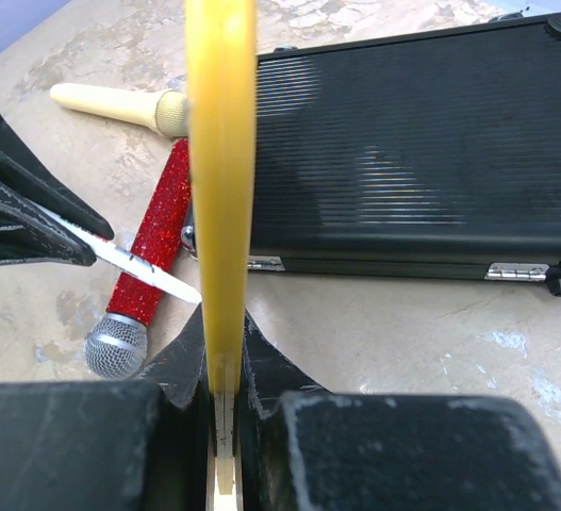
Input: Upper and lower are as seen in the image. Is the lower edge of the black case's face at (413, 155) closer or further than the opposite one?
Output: Closer
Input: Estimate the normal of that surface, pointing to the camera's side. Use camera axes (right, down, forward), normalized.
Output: (-0.19, -0.44, -0.87)
